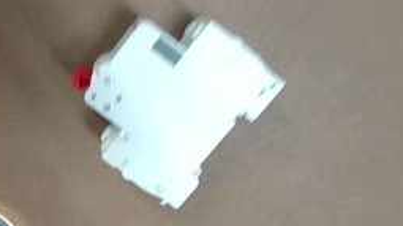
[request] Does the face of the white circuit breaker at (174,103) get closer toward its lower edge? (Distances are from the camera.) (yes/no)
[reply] No
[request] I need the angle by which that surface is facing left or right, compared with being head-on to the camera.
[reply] 6° right
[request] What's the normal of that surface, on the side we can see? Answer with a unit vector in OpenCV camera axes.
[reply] [0.14, 0.20, -0.97]
